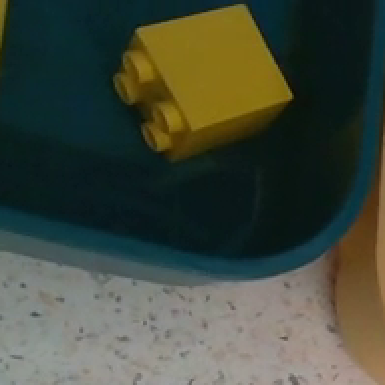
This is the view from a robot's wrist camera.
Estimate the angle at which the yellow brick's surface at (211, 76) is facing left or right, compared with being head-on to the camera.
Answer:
16° right
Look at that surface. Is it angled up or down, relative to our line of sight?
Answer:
Up
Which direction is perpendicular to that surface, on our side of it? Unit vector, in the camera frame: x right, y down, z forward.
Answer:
[0.22, -0.28, -0.93]
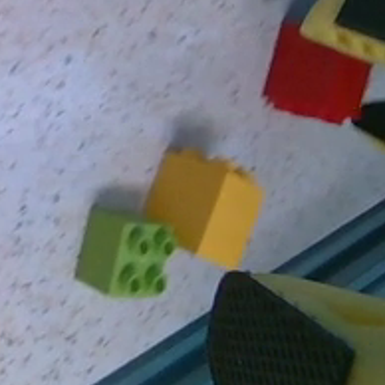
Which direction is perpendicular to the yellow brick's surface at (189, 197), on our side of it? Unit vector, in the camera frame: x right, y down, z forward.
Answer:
[-0.41, -0.23, -0.88]
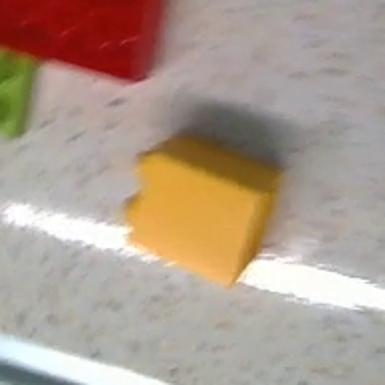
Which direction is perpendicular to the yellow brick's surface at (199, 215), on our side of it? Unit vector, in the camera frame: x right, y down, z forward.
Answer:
[-0.33, 0.25, -0.91]
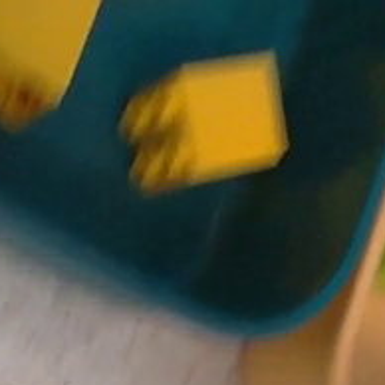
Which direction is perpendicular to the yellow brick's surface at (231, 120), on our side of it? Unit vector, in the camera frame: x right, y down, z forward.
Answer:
[0.56, -0.15, -0.82]
